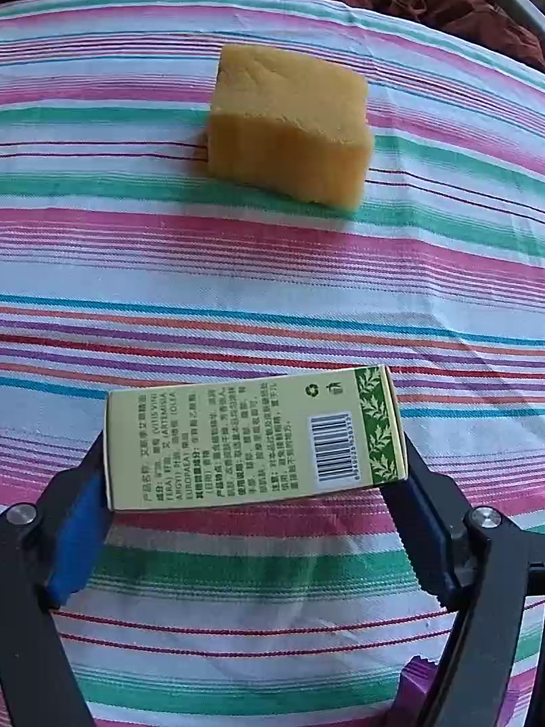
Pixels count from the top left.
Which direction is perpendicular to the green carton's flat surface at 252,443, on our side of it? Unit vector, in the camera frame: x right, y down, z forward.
x=0.01, y=-0.35, z=-0.94

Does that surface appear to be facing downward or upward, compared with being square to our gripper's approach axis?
up

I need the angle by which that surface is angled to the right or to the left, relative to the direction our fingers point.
left by 3°

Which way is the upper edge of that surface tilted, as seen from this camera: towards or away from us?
away

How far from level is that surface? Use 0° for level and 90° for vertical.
9°

